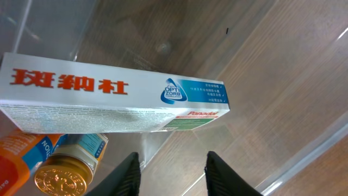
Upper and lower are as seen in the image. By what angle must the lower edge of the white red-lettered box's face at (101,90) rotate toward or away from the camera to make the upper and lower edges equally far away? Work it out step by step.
Normal (right, down, forward): (0.44, -0.35, -0.83)
Result: turn it away from the camera by 23°

